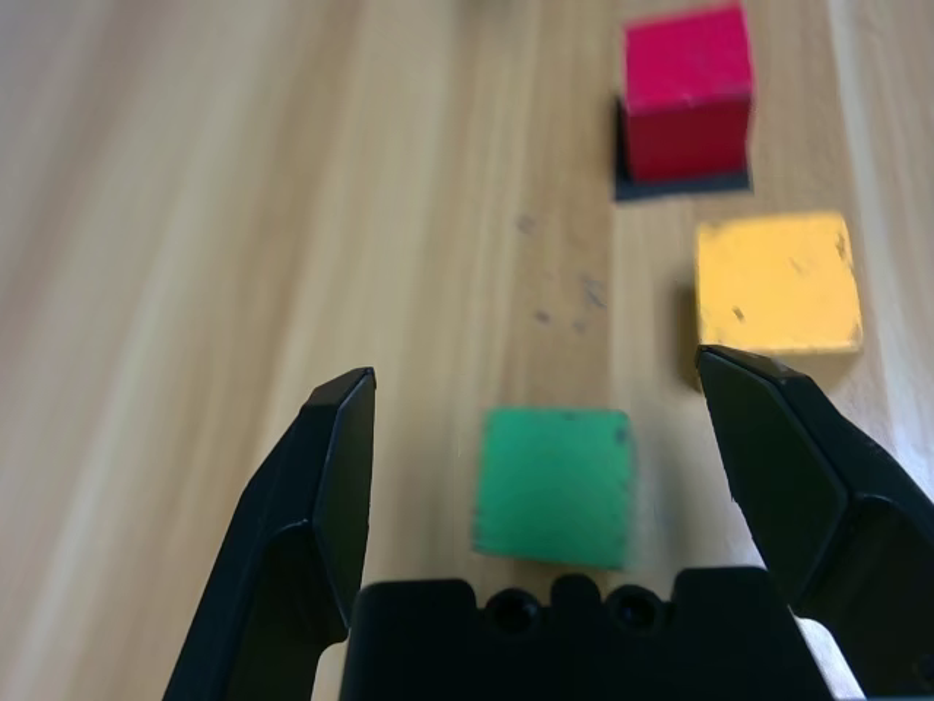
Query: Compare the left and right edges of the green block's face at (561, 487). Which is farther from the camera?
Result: Left.
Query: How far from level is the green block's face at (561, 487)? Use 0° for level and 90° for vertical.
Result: 2°.
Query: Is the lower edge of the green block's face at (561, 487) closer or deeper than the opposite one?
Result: Closer.
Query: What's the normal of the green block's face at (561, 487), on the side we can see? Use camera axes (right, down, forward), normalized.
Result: (-0.32, -0.38, -0.87)
